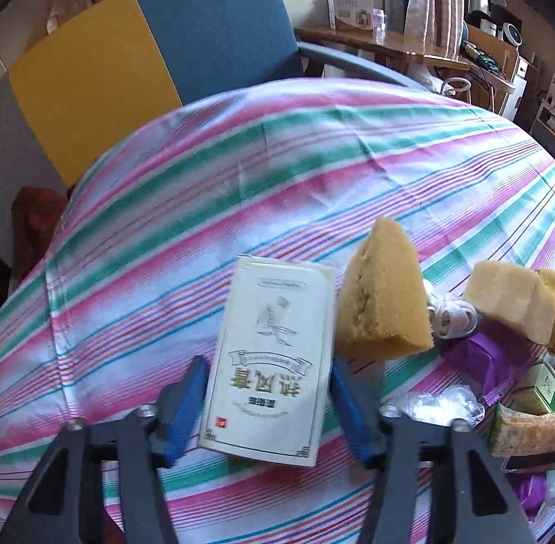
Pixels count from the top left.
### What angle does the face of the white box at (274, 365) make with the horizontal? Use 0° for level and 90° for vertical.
3°

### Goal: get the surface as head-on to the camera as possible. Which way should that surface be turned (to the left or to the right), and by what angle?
turn it right by 3°

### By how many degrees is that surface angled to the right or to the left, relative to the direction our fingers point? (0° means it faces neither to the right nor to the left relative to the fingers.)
left by 7°

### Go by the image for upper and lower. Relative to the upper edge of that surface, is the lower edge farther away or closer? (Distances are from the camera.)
closer

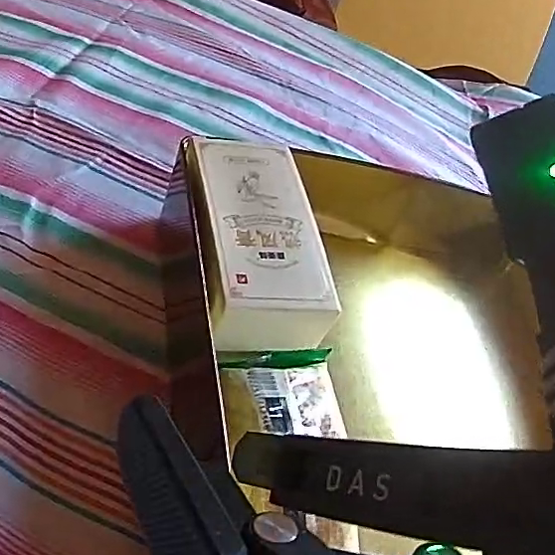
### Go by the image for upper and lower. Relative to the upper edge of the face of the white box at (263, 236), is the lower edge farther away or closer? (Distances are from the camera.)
closer

